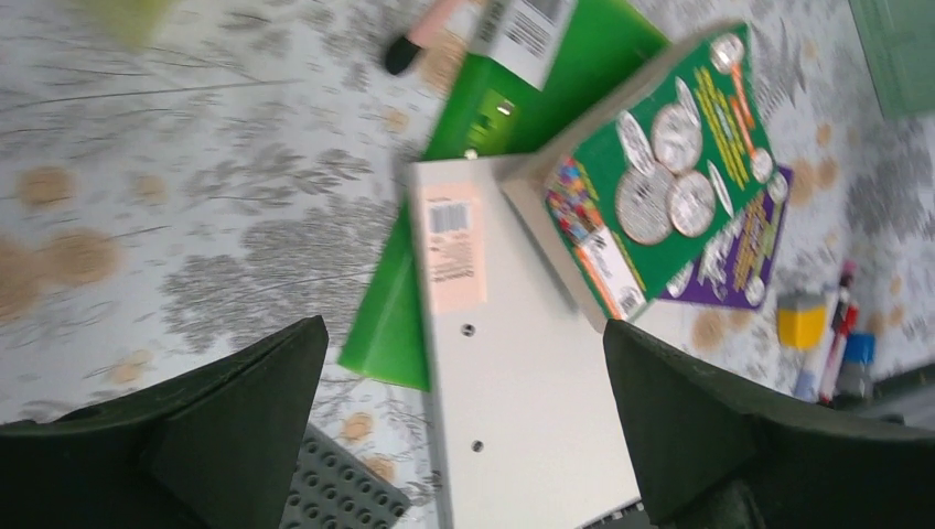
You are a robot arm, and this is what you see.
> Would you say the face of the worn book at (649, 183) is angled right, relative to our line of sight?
yes
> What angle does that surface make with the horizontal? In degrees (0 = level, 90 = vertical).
3 degrees
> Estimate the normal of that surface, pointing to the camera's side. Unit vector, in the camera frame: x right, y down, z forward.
x=0.41, y=0.12, z=-0.90
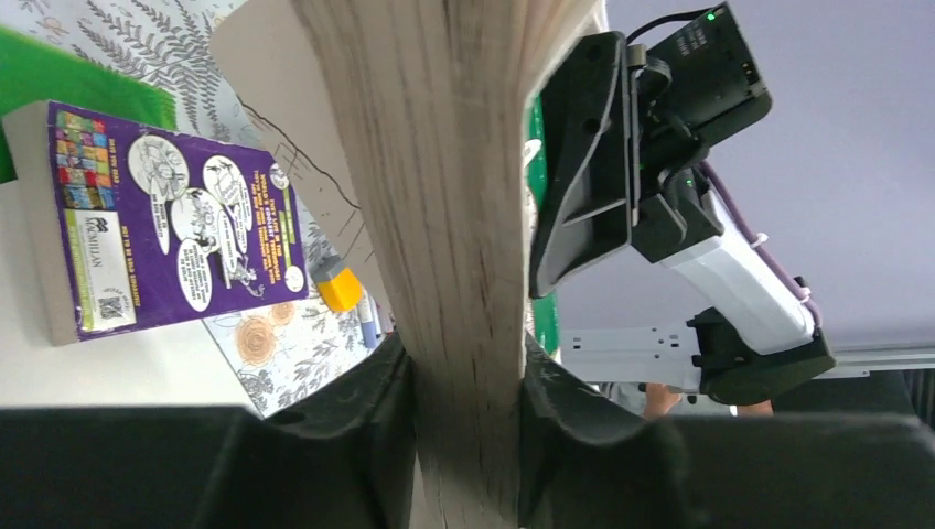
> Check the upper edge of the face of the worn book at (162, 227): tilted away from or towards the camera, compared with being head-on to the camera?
away from the camera
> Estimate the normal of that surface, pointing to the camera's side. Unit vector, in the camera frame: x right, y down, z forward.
x=0.94, y=-0.13, z=-0.32
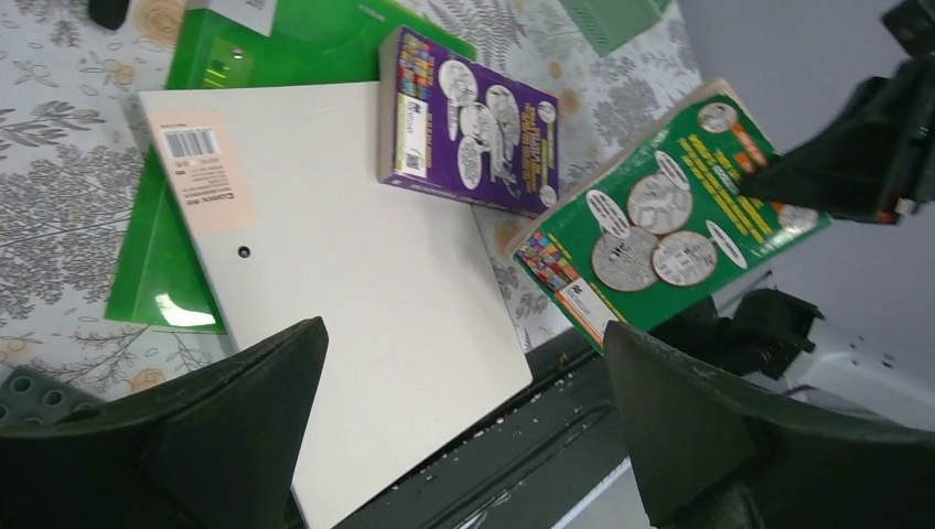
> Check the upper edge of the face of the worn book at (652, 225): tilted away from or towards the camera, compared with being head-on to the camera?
towards the camera
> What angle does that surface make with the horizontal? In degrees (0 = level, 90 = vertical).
58 degrees
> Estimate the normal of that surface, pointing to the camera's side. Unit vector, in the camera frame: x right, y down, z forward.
x=-0.26, y=0.35, z=-0.90
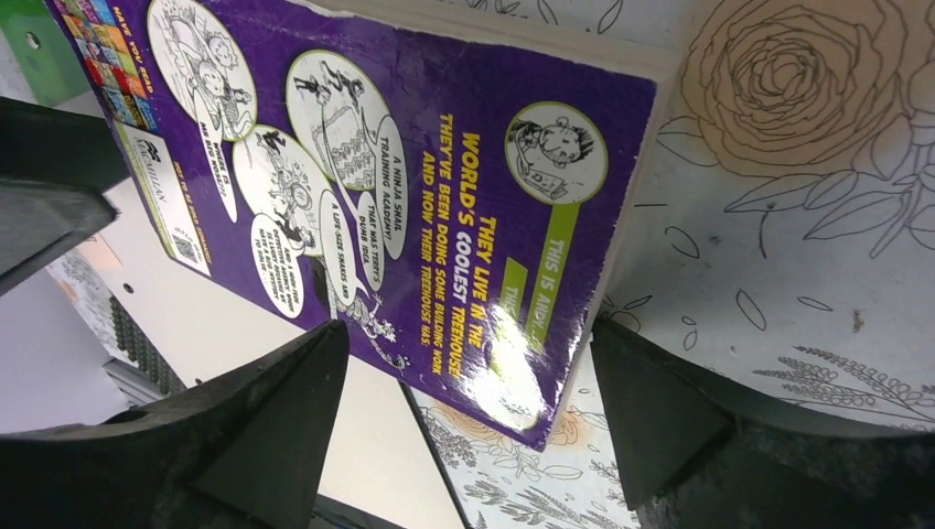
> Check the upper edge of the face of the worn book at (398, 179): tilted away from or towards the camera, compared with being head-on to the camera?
towards the camera
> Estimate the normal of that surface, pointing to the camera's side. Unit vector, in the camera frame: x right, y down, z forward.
x=-0.48, y=0.53, z=-0.70
